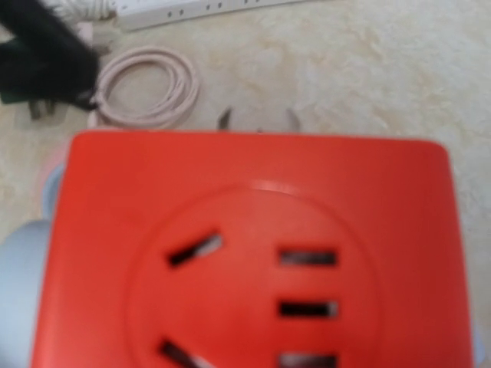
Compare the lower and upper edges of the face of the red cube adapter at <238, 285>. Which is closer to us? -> The lower edge
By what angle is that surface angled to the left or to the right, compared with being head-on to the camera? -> 2 degrees to the left
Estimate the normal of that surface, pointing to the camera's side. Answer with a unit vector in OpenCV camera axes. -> x=-0.01, y=-0.40, z=-0.92
